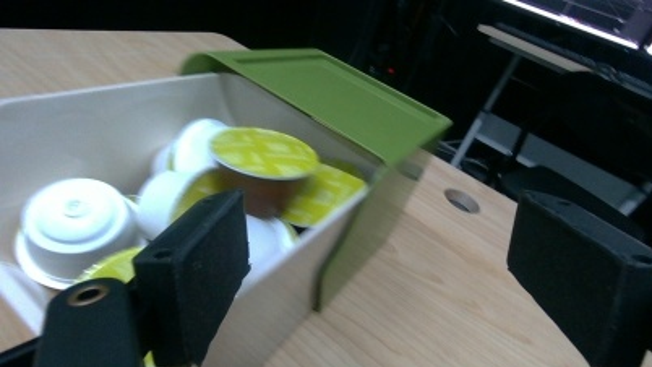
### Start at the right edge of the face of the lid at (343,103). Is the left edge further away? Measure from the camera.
No.

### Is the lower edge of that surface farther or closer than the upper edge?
Closer.

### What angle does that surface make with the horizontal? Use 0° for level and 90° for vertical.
2°.

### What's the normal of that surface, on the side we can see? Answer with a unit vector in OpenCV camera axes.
[0.31, -0.80, -0.51]

